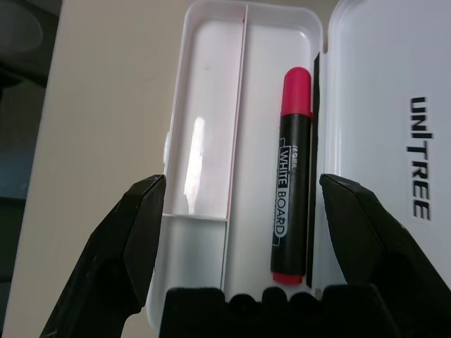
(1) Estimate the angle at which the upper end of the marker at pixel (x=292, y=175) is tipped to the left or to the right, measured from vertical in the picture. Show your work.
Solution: Ends: upper (x=298, y=67); lower (x=286, y=284)
Result: right by 3°
